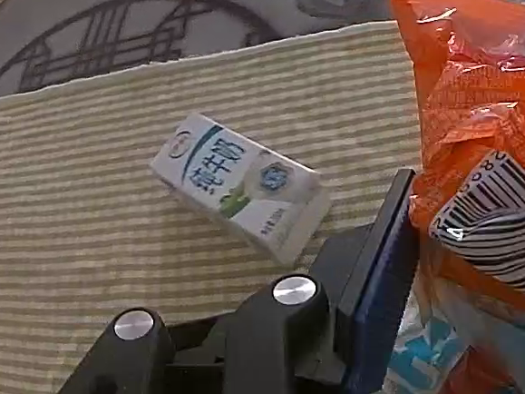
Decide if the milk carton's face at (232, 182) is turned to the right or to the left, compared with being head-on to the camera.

To the left.

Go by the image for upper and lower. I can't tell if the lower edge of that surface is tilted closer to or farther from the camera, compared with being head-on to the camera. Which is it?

Closer to the camera.

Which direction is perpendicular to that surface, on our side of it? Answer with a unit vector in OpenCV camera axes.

x=-0.33, y=-0.50, z=-0.80

